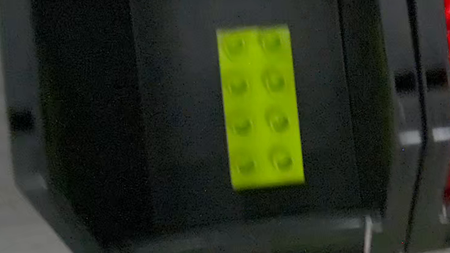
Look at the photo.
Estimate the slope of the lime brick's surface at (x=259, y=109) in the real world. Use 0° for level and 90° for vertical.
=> 3 degrees
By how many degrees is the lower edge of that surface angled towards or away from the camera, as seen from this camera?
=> Towards by 14 degrees
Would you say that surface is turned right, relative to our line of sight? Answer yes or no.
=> No
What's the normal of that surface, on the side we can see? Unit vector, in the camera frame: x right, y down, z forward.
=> (-0.23, -0.21, -0.95)
